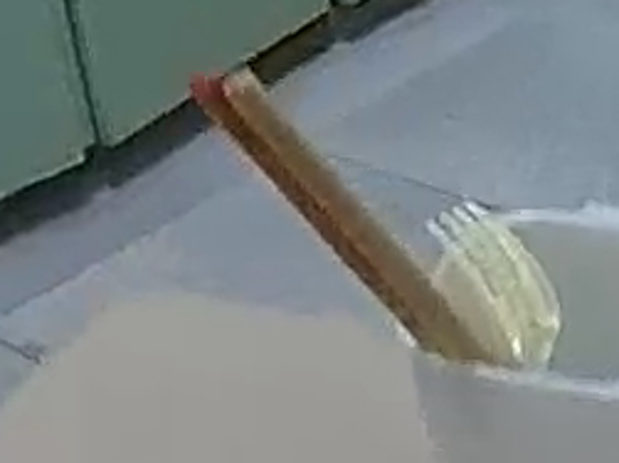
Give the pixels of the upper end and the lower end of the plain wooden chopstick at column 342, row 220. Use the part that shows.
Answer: column 207, row 67 and column 480, row 371
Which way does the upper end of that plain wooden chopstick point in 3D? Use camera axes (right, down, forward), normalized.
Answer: x=-0.55, y=-0.59, z=-0.59
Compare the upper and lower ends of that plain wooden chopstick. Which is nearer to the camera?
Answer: the upper end
